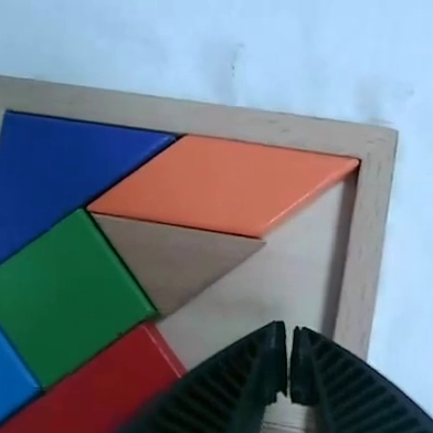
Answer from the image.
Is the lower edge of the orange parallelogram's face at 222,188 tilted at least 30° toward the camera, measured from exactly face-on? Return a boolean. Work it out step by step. Normal (right, down, forward): (-0.14, -0.22, -0.97)
Result: false
